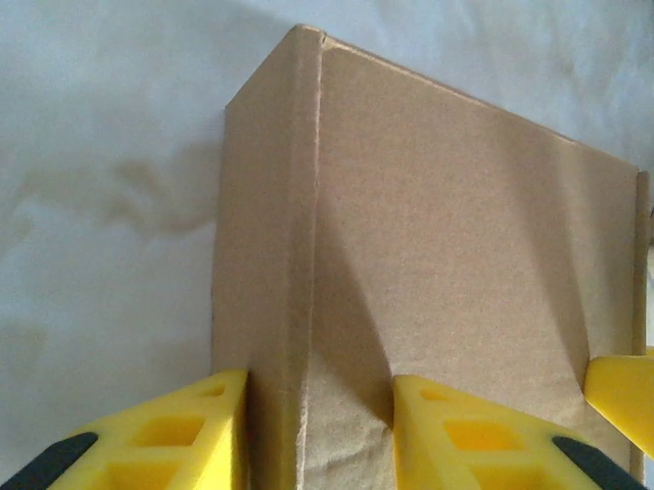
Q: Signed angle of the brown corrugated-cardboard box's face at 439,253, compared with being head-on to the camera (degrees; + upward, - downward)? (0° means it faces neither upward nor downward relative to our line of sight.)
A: 0
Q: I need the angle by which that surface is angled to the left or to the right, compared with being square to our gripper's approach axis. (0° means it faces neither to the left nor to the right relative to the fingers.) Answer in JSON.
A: {"direction": "right", "degrees": 35}
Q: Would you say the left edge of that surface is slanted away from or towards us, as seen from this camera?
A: towards
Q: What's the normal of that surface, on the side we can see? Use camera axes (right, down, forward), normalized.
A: x=0.53, y=-0.02, z=-0.85
